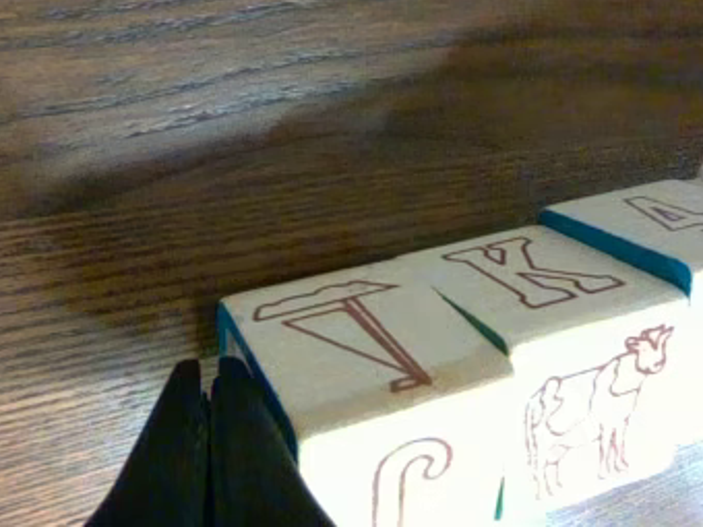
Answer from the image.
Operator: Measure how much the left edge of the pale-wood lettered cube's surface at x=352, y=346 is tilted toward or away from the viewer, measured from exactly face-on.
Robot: toward the viewer by 7 degrees
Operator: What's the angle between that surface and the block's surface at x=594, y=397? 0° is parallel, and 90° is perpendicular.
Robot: 81 degrees
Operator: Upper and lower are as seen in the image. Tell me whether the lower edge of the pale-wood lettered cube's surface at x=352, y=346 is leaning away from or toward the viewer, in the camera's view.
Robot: toward the viewer
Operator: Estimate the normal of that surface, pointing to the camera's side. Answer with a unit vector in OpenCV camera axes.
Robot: x=0.07, y=-0.83, z=-0.55
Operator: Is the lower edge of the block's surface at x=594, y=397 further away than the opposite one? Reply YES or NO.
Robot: YES
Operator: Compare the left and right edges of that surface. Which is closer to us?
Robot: the left edge
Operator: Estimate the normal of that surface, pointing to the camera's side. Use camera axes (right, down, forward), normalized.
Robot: x=0.47, y=0.37, z=-0.80
